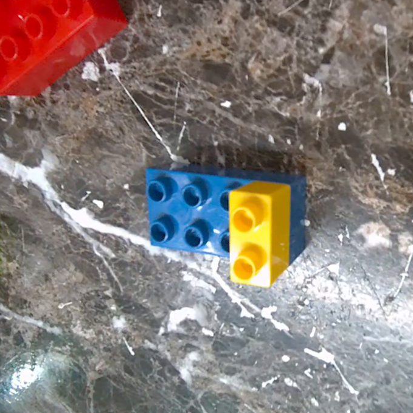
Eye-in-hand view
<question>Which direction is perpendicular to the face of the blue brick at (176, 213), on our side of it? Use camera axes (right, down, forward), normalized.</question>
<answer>[-0.51, 0.19, -0.84]</answer>
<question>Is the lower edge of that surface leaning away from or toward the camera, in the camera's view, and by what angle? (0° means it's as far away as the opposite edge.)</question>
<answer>14 deg away.</answer>
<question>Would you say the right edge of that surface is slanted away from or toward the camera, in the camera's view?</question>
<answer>Toward.</answer>
